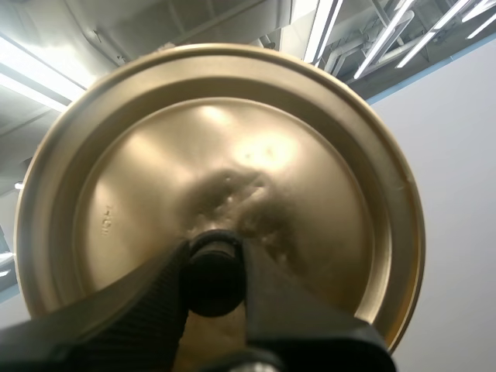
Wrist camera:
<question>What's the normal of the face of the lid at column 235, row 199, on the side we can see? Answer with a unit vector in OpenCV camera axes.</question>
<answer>[-0.01, 0.08, -1.00]</answer>
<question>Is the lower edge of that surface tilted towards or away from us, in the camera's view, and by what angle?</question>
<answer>7° away</answer>
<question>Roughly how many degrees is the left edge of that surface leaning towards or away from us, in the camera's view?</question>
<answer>3° away</answer>
